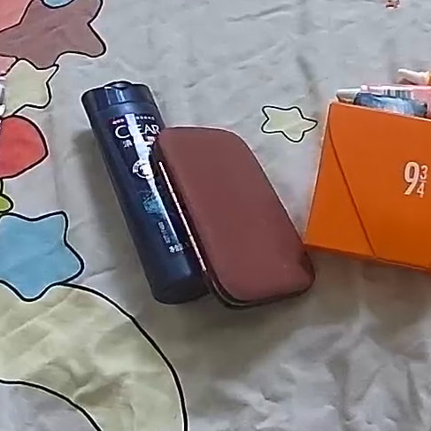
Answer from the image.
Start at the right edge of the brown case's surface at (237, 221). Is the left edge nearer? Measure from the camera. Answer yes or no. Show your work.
Normal (right, down, forward): [0.44, -0.57, -0.70]
Result: yes
